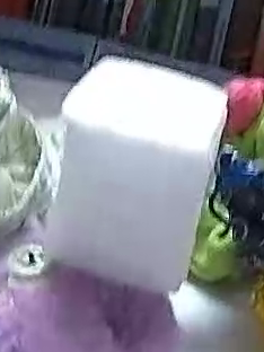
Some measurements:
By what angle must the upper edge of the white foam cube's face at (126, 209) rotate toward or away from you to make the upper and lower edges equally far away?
Turn it 23 degrees away from me.

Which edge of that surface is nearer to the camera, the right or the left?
The right edge.

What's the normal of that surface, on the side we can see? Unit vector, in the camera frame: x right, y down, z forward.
x=-0.17, y=0.35, z=-0.92

